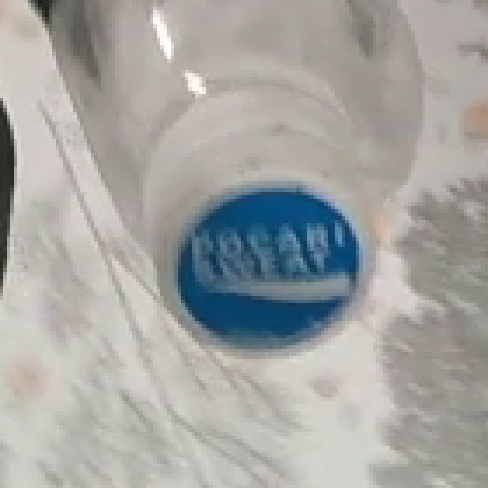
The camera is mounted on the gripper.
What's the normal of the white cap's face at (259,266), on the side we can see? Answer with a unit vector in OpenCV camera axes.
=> x=0.07, y=0.43, z=-0.90
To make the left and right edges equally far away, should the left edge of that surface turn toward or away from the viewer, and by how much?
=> turn it away from the viewer by 5 deg
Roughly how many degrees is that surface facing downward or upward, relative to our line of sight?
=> down by 26 deg
